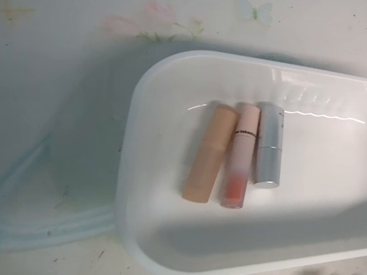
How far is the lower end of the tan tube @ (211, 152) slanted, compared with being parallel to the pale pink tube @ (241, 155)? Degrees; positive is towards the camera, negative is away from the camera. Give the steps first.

Ends: lower (193, 201); upper (227, 106)
Axis, upper to lower (right, down, forward): (-0.32, 0.91, -0.27)
Other ends: lower (231, 208); upper (250, 104)
Other axis, upper to lower: (-0.22, 0.91, -0.34)
Result: -4

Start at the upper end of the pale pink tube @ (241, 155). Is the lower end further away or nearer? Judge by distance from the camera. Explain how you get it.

Ends: lower (231, 208); upper (250, 104)
Axis, upper to lower (right, down, forward): (-0.22, 0.91, -0.34)
Result: nearer

